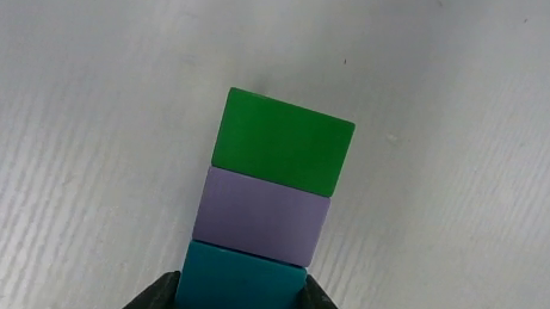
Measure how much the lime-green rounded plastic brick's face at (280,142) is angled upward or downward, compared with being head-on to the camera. downward by 1 deg
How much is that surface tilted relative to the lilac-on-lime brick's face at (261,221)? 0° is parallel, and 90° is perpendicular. 1 deg
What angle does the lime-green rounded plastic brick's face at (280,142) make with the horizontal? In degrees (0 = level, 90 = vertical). 7 deg
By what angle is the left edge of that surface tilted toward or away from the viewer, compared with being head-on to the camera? toward the viewer by 6 deg
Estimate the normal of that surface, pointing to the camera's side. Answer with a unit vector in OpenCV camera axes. x=0.09, y=0.04, z=-1.00
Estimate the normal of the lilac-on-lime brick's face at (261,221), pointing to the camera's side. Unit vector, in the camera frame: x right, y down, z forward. x=0.10, y=0.06, z=-0.99
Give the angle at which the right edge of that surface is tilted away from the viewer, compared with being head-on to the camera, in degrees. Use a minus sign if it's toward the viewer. 4
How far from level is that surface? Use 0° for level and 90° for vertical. 7 deg
